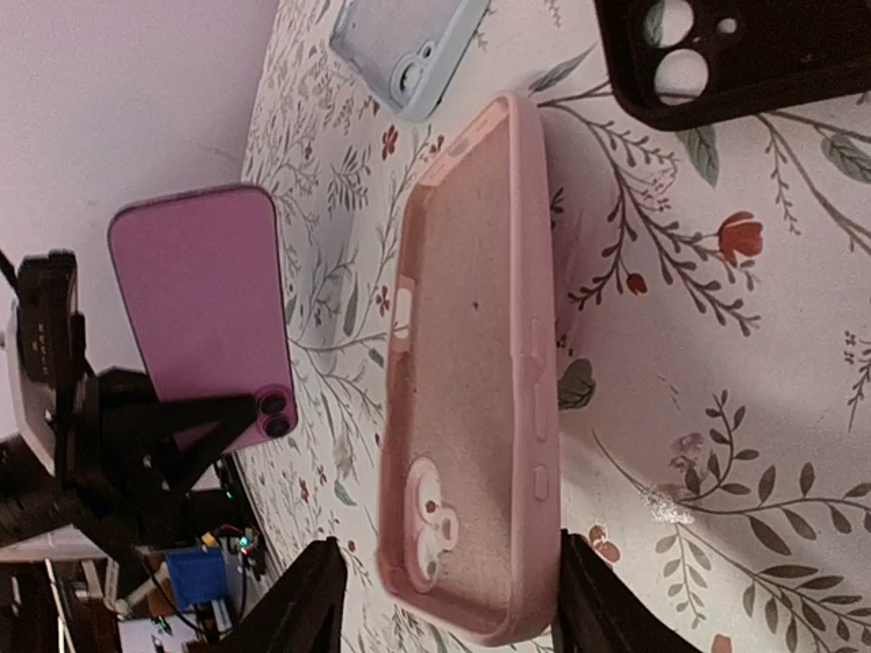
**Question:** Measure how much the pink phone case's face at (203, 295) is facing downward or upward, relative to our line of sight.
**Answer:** 30 degrees down.

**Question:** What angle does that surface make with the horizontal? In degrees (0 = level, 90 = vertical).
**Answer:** 89 degrees.

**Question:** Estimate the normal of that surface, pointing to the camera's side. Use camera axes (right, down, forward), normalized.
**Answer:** (0.46, 0.55, -0.69)

